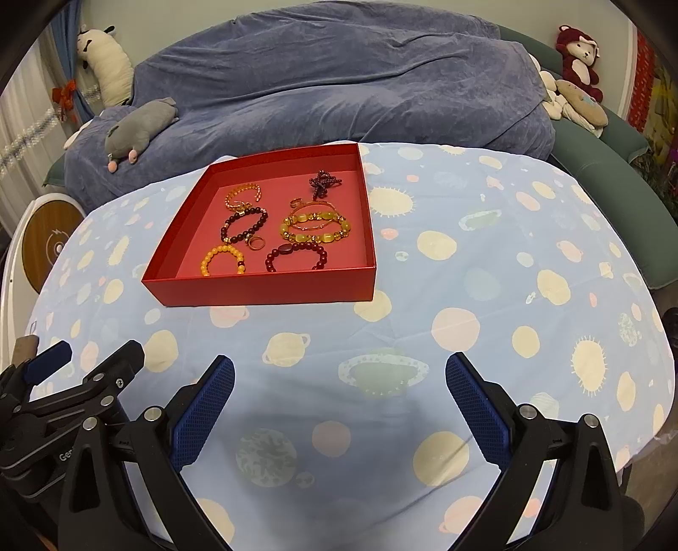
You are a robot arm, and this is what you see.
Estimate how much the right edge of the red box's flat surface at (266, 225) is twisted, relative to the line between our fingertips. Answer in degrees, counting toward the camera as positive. 4
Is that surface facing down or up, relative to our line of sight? up
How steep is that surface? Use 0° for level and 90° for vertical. 0 degrees
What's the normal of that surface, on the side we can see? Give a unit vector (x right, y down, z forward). [-0.07, -0.60, -0.79]
